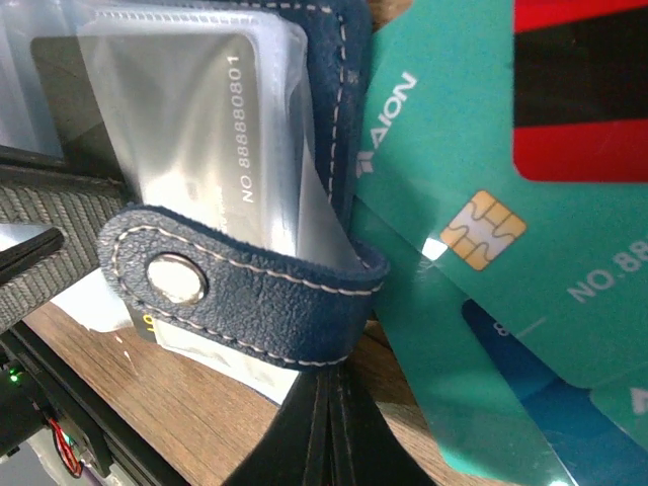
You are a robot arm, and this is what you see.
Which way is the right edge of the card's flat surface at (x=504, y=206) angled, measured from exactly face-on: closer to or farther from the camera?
closer

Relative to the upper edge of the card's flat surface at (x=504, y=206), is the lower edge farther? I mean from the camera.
yes

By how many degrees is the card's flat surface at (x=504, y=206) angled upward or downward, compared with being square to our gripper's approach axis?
4° down

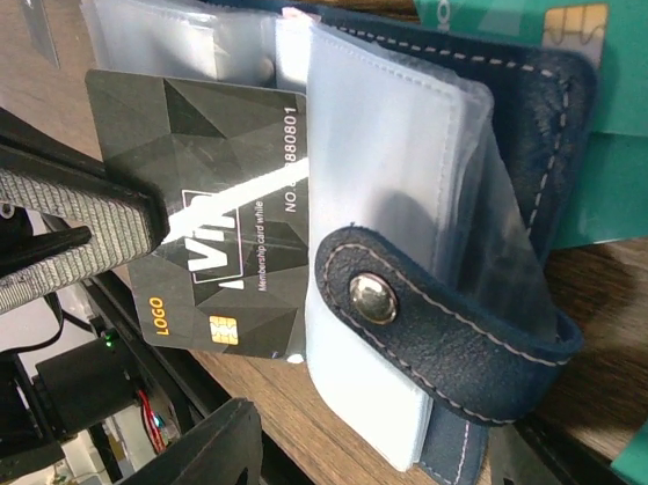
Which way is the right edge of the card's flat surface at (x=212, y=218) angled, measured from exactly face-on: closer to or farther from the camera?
closer

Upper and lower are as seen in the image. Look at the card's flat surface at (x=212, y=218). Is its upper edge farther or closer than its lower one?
closer

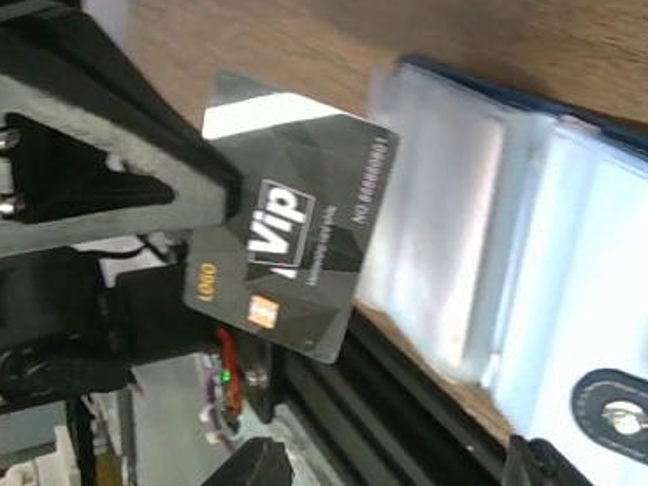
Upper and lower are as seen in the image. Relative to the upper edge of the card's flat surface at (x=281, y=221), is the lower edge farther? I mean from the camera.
yes

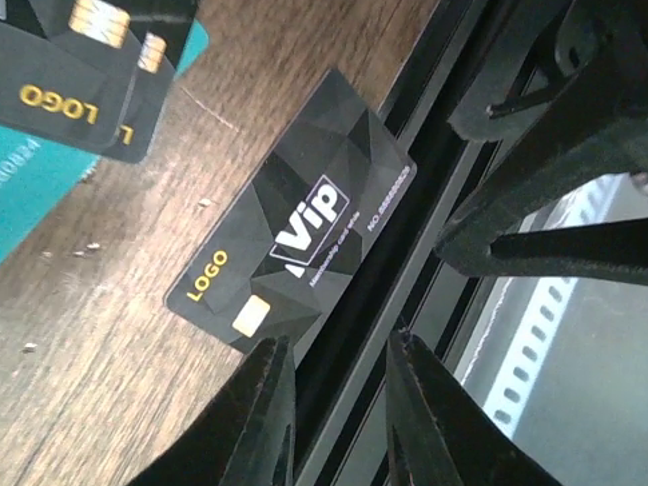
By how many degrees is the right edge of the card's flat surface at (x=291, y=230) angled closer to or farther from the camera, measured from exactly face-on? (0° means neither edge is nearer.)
35° farther

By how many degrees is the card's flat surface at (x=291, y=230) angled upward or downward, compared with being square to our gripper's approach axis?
14° up

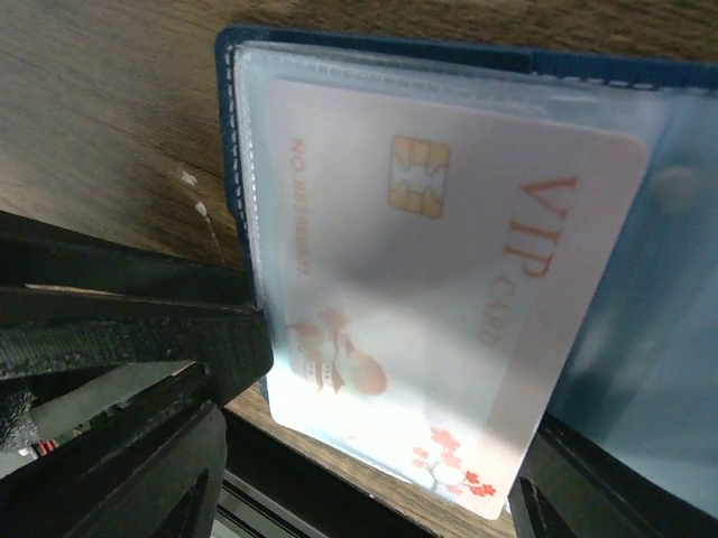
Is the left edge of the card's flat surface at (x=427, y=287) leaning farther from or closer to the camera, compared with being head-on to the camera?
farther

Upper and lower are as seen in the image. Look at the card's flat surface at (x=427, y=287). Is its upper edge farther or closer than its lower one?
closer

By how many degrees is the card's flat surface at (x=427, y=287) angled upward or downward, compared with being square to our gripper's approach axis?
5° down

